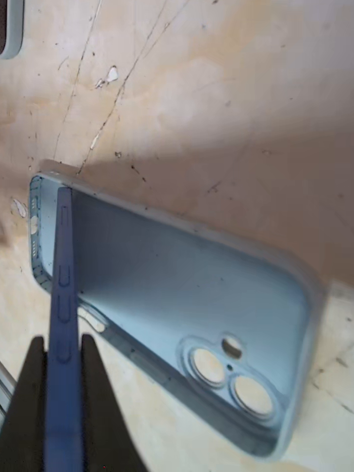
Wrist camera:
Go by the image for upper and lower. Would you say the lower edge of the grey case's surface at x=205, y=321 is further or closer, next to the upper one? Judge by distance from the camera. further
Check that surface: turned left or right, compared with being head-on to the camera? left
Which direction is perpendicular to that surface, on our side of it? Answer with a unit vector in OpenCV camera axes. [-0.50, 0.33, -0.80]
